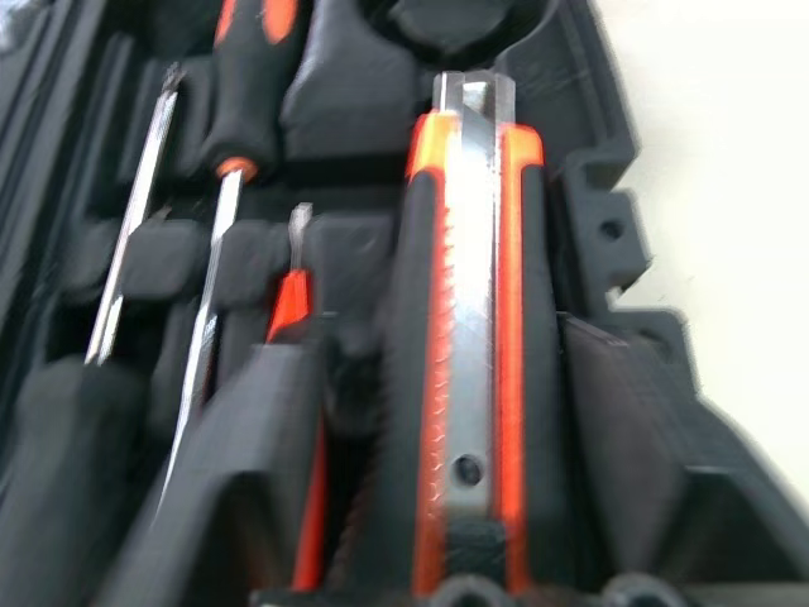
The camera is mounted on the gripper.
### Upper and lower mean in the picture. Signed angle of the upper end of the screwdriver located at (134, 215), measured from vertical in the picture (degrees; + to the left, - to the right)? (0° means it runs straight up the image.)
-16

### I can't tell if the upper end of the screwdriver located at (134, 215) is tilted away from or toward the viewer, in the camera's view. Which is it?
Away from the viewer

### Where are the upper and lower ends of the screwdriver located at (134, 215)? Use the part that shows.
(177, 64) and (92, 364)

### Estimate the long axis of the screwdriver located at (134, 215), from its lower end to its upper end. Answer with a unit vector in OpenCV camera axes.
x=-0.03, y=-0.88, z=0.48

